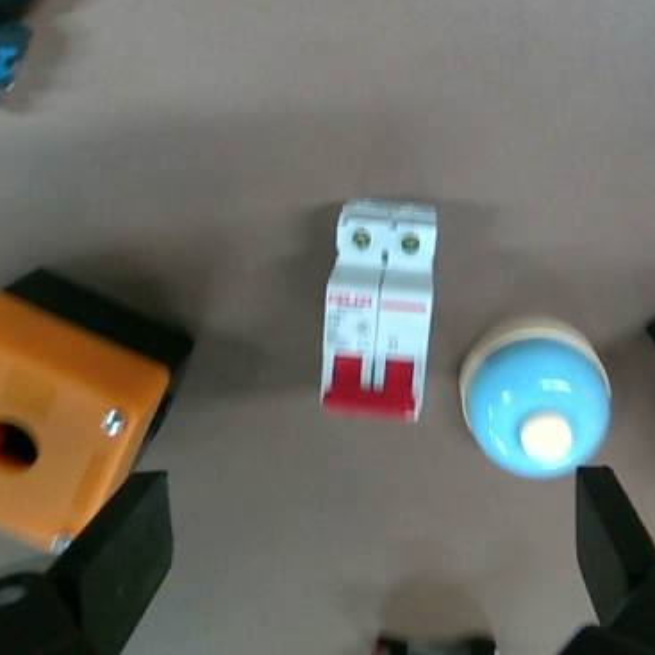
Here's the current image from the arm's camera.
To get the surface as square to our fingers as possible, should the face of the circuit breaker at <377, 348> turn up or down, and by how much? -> turn it 1 degree up
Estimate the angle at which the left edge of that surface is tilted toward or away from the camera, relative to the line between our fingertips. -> 1 degree away from the camera
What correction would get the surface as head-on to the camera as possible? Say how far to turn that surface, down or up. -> turn it 17 degrees up
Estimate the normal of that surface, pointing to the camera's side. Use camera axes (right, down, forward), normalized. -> [-0.14, 0.26, -0.95]
